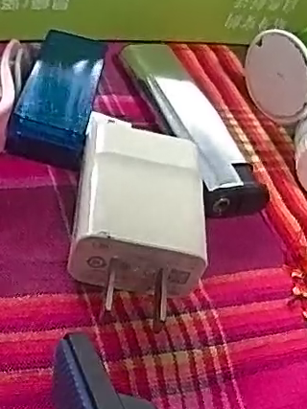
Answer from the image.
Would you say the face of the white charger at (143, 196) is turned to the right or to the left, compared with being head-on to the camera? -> Right.
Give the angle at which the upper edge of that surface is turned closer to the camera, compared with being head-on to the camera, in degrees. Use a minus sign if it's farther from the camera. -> -41
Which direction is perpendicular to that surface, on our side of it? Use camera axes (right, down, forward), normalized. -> [0.29, -0.63, -0.73]
